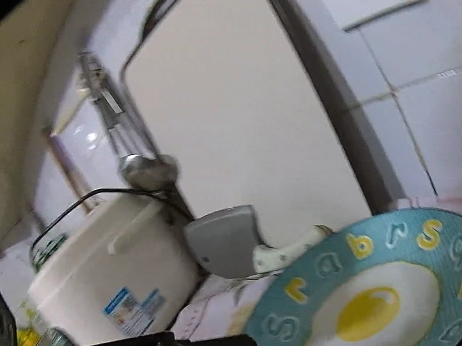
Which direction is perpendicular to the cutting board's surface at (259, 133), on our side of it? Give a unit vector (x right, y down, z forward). x=-0.65, y=0.36, z=-0.67
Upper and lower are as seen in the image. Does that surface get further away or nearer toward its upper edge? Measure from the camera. nearer
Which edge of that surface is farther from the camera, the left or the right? the left edge
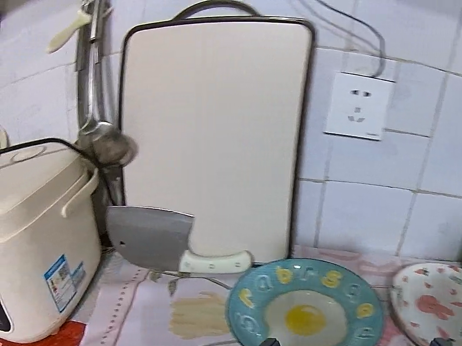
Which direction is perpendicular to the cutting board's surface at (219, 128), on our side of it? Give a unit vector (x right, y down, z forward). x=-0.20, y=0.25, z=-0.95
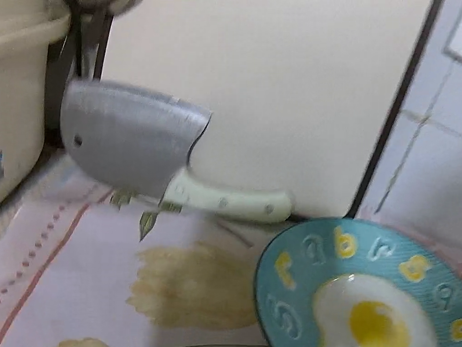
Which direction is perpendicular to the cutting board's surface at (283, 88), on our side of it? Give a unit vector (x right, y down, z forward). x=-0.20, y=0.30, z=-0.93
